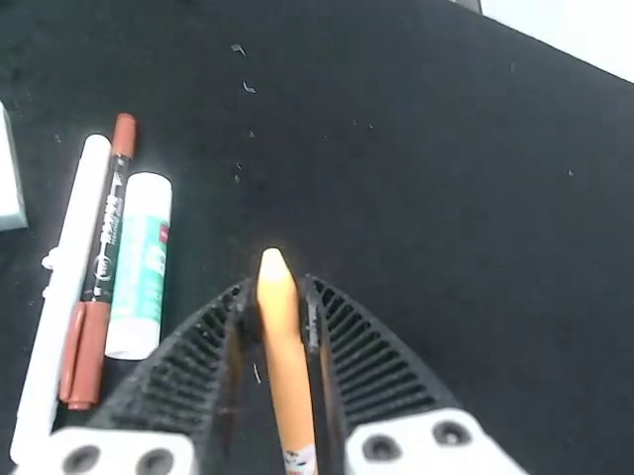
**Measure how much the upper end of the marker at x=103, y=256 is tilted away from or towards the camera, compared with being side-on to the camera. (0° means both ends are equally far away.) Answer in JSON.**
{"direction": "away", "degrees": 27}

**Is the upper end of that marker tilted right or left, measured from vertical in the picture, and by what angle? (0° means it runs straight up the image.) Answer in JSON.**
{"direction": "right", "degrees": 10}

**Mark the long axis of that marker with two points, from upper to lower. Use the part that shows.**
x=129, y=114 and x=75, y=409

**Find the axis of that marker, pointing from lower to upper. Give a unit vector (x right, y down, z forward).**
(-0.06, -0.88, 0.46)

